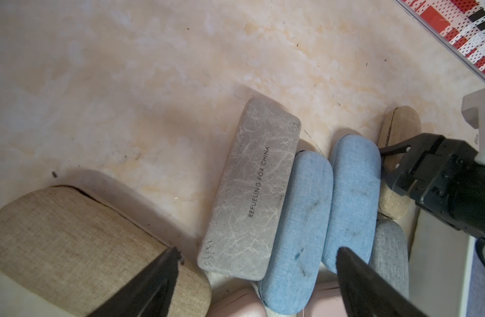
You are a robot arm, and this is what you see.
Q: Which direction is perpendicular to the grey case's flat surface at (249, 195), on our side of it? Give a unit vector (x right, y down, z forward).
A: (0.24, -0.13, -0.96)
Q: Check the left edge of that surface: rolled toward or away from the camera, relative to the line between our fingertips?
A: Toward the camera
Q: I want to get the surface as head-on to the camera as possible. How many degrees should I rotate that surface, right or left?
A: Turn it left by 16°
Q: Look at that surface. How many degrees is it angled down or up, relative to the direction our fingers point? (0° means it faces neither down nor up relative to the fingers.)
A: Up by 35°
